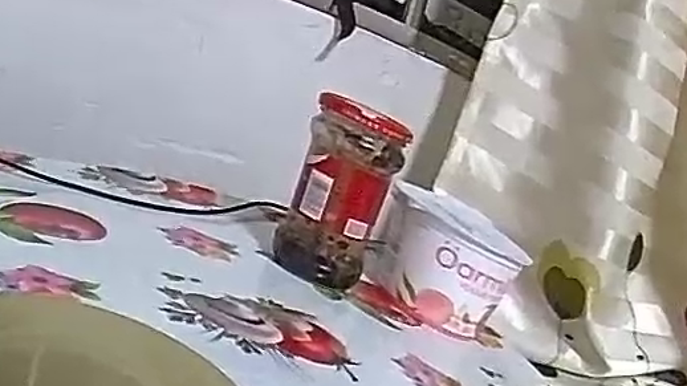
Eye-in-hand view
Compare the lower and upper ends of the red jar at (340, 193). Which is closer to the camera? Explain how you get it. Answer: Ends: upper (369, 106); lower (308, 281)
Axis, lower to upper (right, down, forward): [0.37, -0.91, -0.18]
Result: Upper
